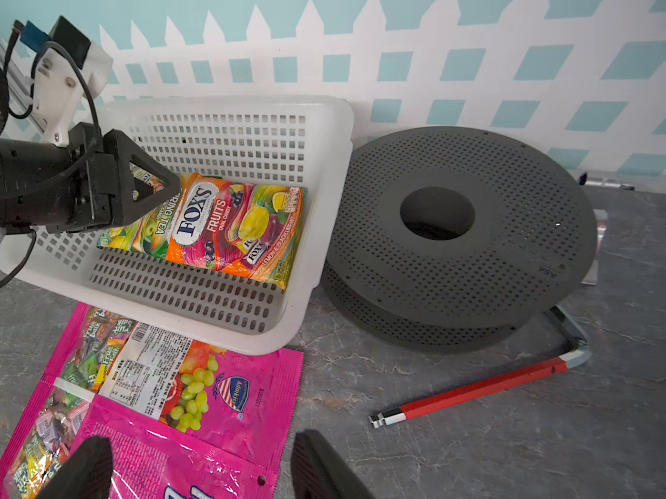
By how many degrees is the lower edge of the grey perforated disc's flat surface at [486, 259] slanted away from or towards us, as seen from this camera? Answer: 34° towards
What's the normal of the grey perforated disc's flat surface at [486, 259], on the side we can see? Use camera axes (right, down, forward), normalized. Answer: [0.05, -0.55, -0.83]
